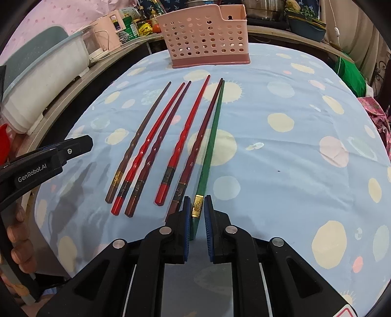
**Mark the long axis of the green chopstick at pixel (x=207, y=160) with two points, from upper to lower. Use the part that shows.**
(x=223, y=80) and (x=189, y=240)

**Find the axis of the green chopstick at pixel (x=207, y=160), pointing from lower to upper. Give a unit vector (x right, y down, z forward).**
x=0.22, y=-0.83, z=0.52

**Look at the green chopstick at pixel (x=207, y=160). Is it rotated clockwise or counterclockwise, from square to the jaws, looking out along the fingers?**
clockwise

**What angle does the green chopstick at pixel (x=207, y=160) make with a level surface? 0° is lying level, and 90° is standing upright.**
1 deg

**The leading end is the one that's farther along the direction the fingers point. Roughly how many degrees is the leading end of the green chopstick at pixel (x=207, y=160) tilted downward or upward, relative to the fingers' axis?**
upward by 45 deg

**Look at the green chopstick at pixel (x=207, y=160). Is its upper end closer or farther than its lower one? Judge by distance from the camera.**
farther

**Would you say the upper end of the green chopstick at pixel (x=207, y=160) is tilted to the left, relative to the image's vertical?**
nope

